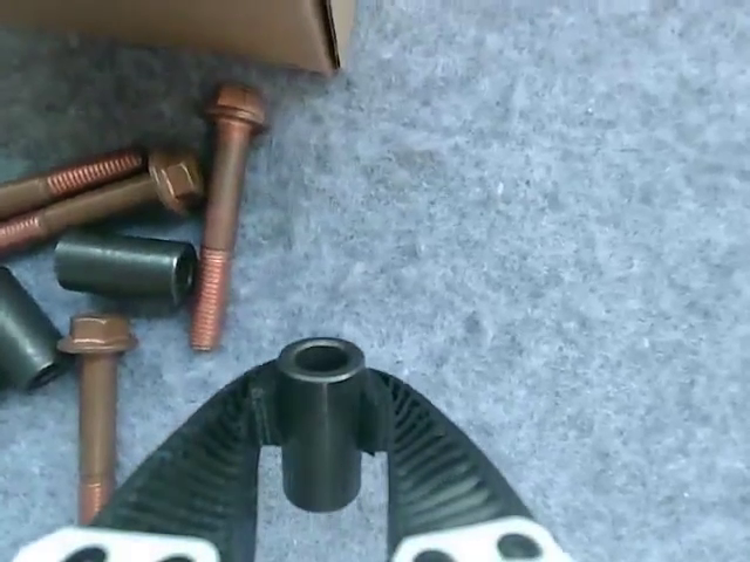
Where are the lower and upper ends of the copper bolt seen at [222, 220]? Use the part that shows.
[202, 350] and [241, 85]
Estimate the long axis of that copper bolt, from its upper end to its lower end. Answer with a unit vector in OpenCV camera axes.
(-0.16, 0.99, 0.04)
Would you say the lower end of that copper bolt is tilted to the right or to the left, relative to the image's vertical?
To the left.
